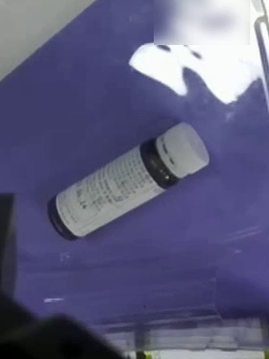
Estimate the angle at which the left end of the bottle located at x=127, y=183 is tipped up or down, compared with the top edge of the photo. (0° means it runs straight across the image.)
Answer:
Down by 32°.
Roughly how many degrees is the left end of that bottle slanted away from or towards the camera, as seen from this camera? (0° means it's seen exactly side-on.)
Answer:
Away from the camera by 22°.
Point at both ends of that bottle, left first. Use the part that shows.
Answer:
x=54, y=228 and x=200, y=138
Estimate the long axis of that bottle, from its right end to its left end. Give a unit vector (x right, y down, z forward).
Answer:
x=-0.79, y=0.49, z=0.36
